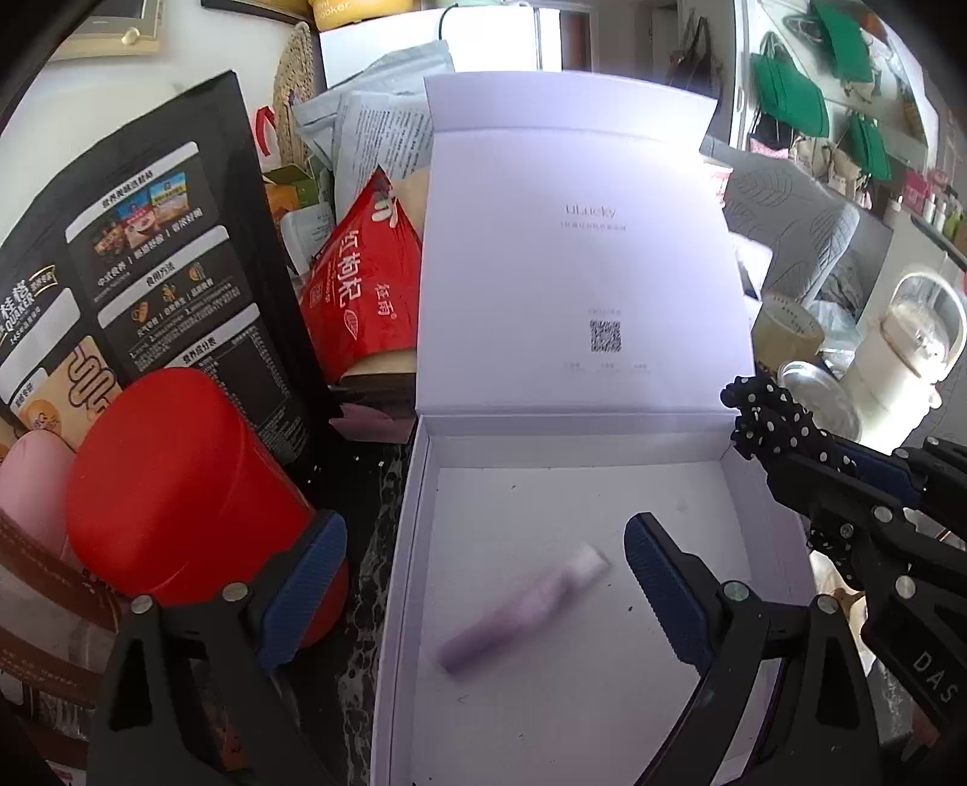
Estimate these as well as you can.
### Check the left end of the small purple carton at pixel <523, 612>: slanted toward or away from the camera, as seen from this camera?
toward the camera

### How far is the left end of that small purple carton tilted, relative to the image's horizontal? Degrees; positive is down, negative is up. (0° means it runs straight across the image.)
35

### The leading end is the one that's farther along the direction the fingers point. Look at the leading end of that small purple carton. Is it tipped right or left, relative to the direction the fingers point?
right

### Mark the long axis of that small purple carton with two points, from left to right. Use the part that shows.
<441, 665> and <600, 553>

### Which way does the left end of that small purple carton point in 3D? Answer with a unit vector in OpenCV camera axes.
x=-0.82, y=0.44, z=-0.36

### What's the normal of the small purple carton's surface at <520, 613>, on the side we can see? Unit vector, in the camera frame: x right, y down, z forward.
x=-0.06, y=-0.69, z=-0.72

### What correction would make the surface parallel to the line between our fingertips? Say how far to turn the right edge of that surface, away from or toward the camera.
turn it away from the camera by 4°

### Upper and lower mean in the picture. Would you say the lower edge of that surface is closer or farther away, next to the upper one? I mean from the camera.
closer

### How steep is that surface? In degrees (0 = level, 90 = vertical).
0°

